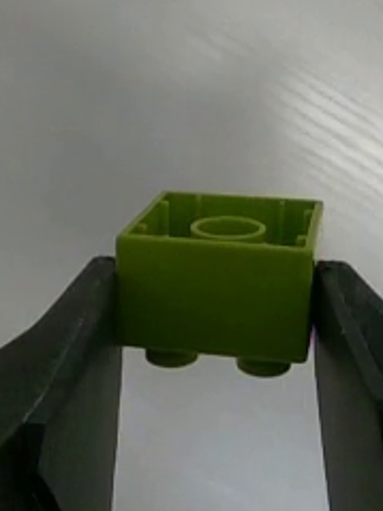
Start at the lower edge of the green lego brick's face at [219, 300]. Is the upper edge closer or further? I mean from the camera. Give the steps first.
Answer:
Normal (right, down, forward): x=-0.14, y=0.36, z=-0.92
Result: closer
